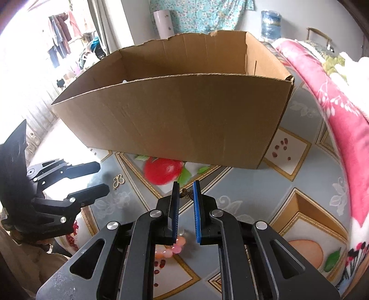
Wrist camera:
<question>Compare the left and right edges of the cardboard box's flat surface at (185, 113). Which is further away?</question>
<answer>Left.</answer>
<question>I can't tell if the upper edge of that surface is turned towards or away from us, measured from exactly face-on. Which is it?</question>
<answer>Towards.</answer>
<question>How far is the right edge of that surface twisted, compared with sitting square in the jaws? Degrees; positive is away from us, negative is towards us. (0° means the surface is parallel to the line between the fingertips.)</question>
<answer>-13</answer>
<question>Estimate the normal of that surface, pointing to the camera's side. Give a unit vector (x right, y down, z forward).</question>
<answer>(-0.23, 0.84, -0.50)</answer>
